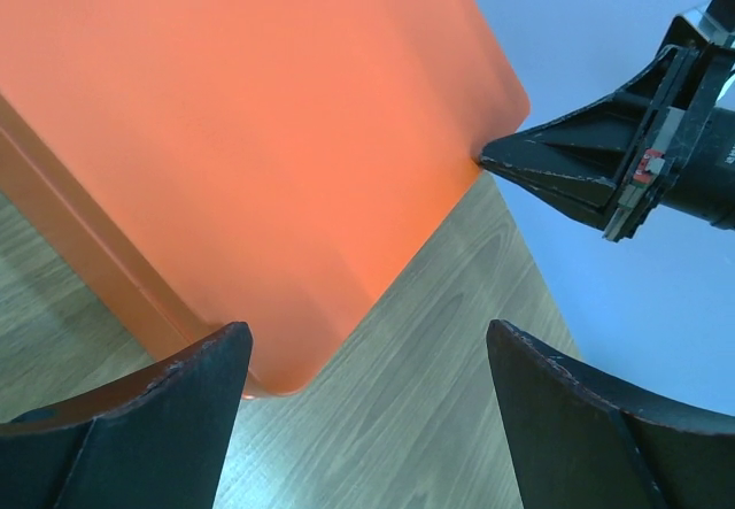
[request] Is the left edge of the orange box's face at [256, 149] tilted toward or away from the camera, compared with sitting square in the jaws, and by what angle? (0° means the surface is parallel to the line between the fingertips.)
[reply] 40° toward.
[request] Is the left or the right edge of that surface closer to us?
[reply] Left.
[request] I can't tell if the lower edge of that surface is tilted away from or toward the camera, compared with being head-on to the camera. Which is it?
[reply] Toward.
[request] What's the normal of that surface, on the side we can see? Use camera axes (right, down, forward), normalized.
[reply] x=0.63, y=-0.28, z=-0.73
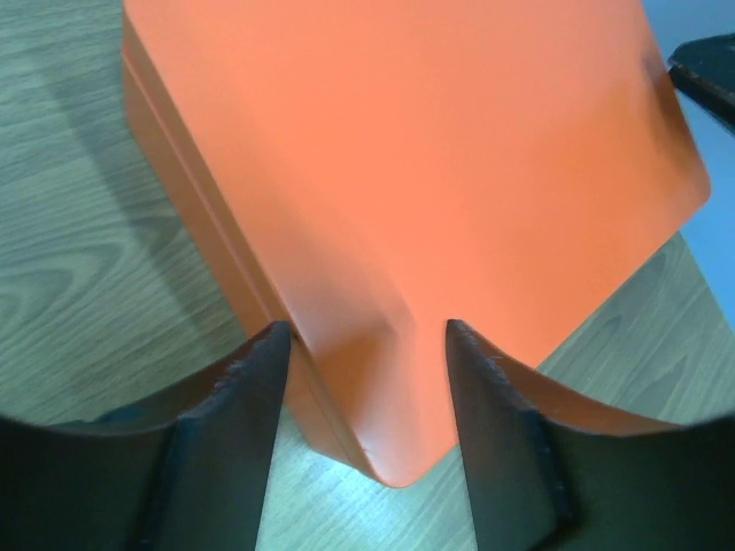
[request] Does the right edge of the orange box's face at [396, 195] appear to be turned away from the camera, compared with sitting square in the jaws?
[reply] Yes.
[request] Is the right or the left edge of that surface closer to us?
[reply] Left.
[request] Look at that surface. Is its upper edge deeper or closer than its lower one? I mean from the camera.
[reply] Deeper.
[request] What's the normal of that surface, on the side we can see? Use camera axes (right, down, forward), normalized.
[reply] x=0.46, y=-0.14, z=-0.88
